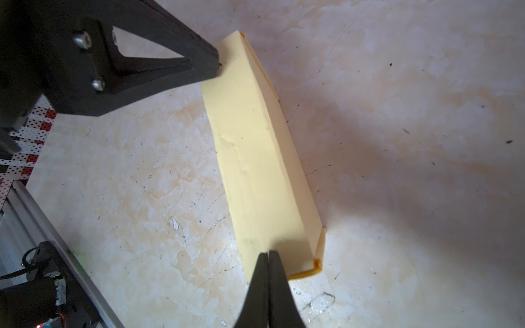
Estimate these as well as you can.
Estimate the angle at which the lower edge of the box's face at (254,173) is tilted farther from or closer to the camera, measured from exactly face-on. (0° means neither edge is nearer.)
5 degrees closer to the camera

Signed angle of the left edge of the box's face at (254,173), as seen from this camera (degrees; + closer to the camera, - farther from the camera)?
-22

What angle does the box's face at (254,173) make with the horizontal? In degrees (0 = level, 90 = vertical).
1 degree

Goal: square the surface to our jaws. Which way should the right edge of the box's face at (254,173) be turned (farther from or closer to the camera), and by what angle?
turn it 19 degrees farther from the camera

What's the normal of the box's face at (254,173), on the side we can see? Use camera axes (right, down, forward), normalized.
x=-0.34, y=-0.13, z=-0.93

